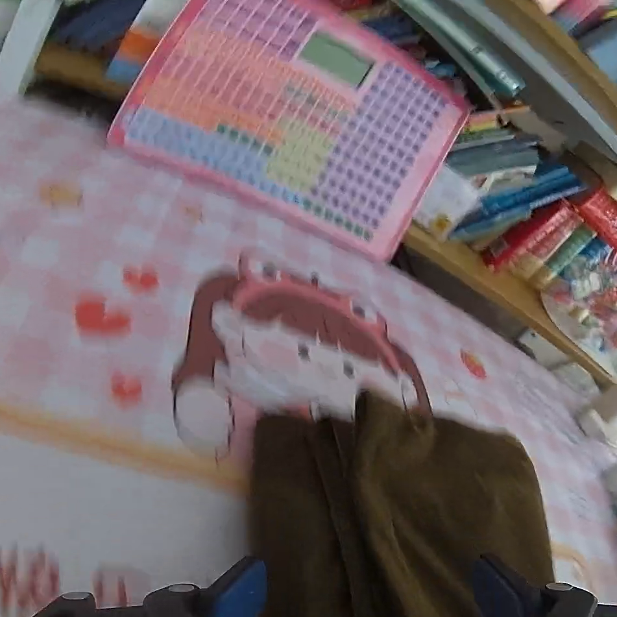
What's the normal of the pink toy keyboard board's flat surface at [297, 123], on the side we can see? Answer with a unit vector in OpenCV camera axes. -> x=0.32, y=0.24, z=-0.92
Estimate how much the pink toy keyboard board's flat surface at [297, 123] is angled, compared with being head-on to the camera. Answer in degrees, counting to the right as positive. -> 17
